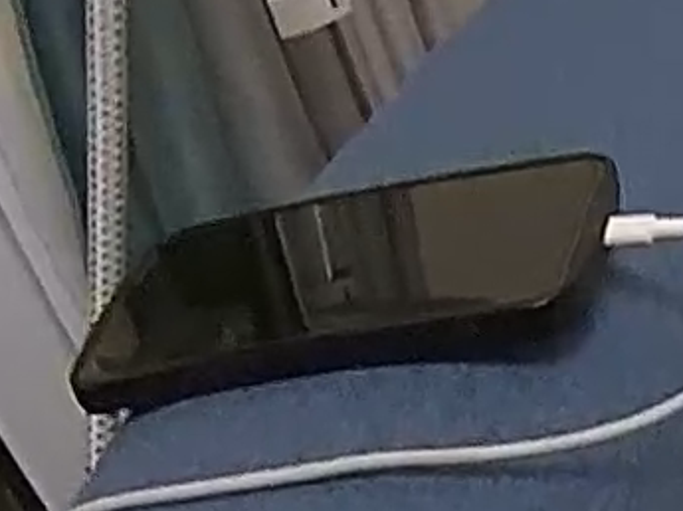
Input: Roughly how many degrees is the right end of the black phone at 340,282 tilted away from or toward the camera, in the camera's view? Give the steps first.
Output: Ends: right 621,225; left 66,355
Axis, left to right (right, down, forward): x=0.92, y=-0.16, z=-0.36
Result: 22 deg toward.
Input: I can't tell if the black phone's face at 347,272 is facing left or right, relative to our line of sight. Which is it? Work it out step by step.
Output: Normal (right, down, forward): x=-0.34, y=-0.80, z=-0.50
Result: Left.
